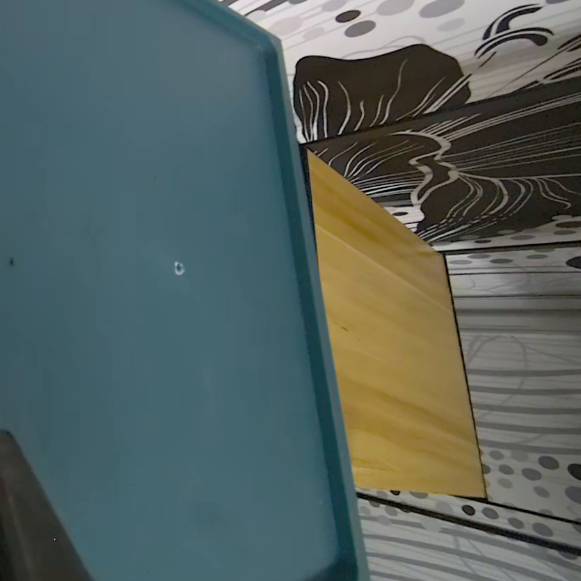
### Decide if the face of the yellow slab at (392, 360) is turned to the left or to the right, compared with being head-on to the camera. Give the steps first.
Normal (right, down, forward): [0.93, -0.10, -0.35]
Result: right

